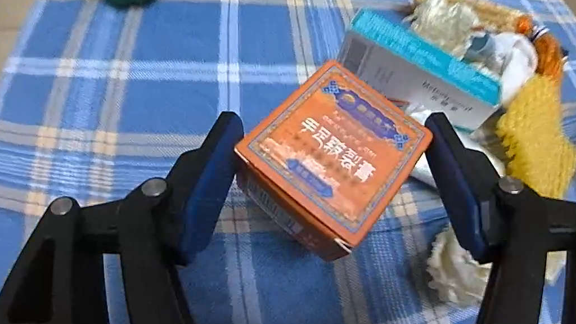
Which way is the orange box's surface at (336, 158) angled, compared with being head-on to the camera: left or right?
right
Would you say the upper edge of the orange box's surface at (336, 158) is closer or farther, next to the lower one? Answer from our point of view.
farther
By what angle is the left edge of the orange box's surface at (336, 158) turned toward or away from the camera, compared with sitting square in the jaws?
13 deg toward the camera
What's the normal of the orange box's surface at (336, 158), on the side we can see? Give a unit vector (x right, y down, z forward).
[0.12, -0.32, -0.94]
